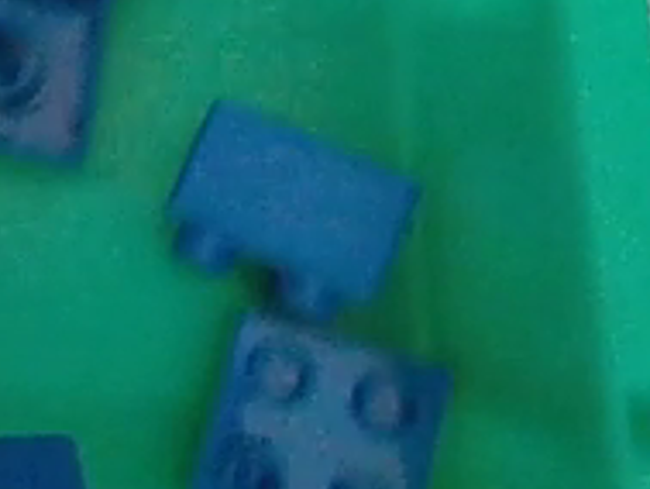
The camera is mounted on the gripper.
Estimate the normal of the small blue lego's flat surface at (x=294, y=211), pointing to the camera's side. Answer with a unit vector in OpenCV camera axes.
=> [0.15, -0.02, -0.99]
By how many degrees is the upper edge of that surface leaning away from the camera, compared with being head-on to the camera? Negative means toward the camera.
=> 2
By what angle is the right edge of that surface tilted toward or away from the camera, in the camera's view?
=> 7 degrees away
